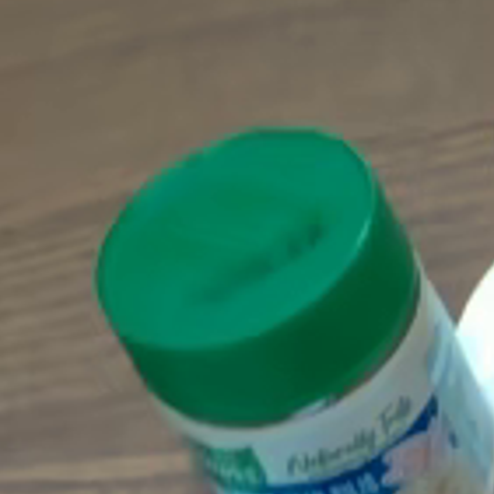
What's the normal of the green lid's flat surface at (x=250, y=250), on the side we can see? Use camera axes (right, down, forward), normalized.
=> (-0.36, -0.66, -0.66)
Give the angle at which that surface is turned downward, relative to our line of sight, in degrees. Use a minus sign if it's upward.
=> -45
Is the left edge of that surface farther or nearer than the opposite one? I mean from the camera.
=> Farther
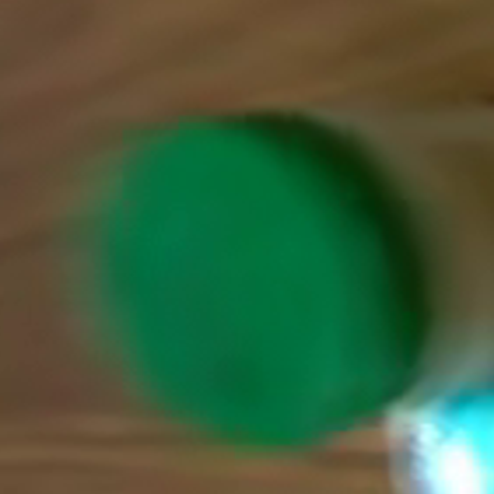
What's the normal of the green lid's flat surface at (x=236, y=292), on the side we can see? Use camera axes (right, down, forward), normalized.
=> (-0.67, 0.16, -0.72)
